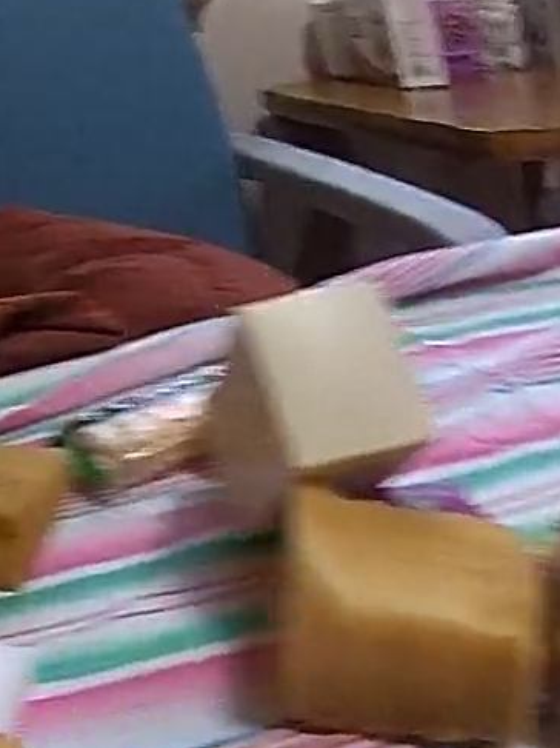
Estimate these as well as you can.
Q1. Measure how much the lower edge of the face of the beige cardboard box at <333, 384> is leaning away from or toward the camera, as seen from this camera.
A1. 24 degrees toward the camera.

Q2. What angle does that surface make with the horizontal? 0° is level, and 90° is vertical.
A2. 47 degrees.

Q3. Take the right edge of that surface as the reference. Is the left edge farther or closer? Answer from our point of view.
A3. Closer.

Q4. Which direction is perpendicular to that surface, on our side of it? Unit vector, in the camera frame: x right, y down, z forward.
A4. (0.23, -0.41, -0.89)

